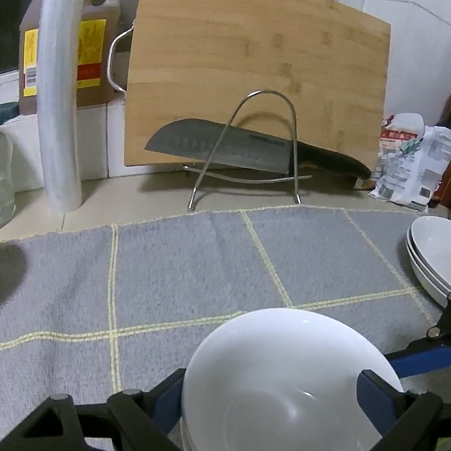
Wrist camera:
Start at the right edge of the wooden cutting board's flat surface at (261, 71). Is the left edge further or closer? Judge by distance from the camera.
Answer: Closer
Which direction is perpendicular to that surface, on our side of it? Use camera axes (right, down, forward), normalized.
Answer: (0.29, 0.26, -0.92)
